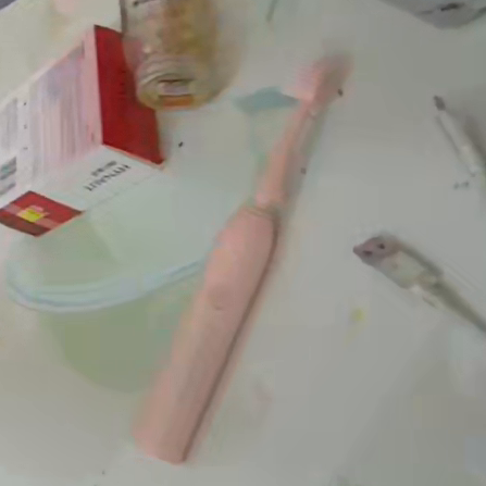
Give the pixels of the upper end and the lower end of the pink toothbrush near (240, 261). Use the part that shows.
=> (330, 59) and (153, 458)
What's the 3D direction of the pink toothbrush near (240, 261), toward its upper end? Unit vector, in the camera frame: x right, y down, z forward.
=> x=0.40, y=-0.91, z=-0.01
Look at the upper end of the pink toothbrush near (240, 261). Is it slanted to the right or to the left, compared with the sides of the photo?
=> right
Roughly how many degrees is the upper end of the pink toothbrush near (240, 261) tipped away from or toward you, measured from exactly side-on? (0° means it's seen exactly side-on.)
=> toward by 2°
